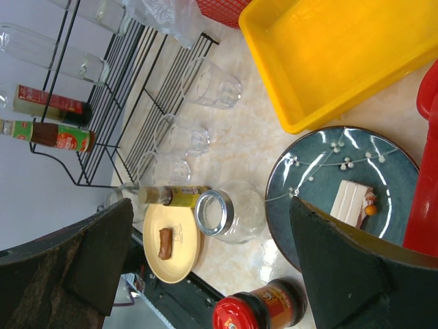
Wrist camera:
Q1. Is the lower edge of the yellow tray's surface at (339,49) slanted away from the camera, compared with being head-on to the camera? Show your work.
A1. Normal (right, down, forward): (-0.68, -0.10, -0.73)
Result: No.

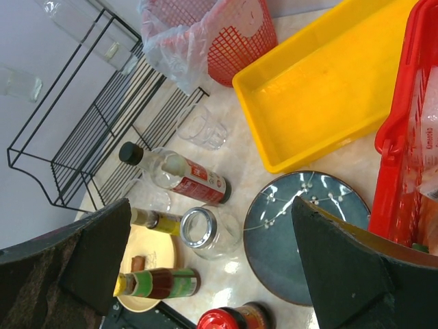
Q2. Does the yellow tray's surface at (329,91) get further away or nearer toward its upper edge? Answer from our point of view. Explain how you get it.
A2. Normal (right, down, forward): (-0.53, -0.31, -0.79)
Result: Further away.

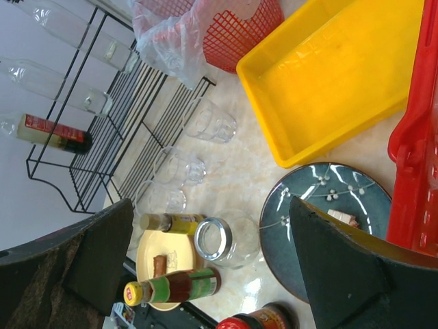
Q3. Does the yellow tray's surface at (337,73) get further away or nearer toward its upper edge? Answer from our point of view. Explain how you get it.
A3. Normal (right, down, forward): (-0.63, -0.20, -0.75)
Result: Further away.

